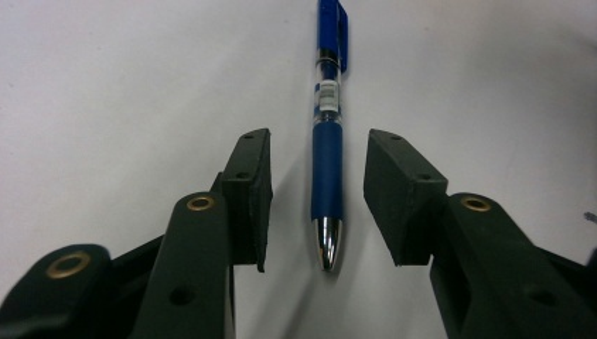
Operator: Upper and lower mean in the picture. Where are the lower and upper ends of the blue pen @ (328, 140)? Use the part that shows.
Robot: (323, 270) and (333, 0)
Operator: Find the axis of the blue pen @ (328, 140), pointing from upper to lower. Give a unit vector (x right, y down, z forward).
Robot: x=-0.08, y=0.87, z=-0.48
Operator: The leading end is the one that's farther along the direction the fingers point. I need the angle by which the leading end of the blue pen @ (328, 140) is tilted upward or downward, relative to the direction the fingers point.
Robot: 43° up.
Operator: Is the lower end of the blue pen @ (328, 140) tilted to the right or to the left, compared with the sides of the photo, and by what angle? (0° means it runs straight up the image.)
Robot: 2° left.
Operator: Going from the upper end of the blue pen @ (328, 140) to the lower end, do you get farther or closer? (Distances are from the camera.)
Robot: Closer.
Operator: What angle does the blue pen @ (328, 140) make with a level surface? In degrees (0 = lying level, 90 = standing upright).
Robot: 1°.
